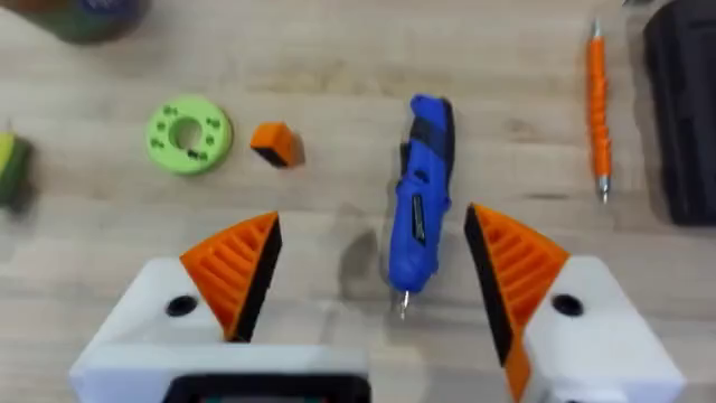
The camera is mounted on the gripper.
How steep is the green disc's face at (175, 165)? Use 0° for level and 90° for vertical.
1 degree

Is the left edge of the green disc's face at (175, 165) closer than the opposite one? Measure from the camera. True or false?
False

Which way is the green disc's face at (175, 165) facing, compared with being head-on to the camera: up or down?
Up

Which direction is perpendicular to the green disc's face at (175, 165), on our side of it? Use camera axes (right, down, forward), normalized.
x=-0.07, y=-0.17, z=-0.98

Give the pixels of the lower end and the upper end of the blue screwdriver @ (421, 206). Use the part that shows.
(404, 317) and (437, 96)

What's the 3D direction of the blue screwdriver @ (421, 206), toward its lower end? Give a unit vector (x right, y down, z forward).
x=-0.18, y=0.97, z=-0.19

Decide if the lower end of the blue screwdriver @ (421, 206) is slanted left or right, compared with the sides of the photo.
Left

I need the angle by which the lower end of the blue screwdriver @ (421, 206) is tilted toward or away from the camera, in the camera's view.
13 degrees toward

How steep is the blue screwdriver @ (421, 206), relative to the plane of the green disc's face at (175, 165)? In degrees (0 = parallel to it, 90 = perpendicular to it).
2 degrees

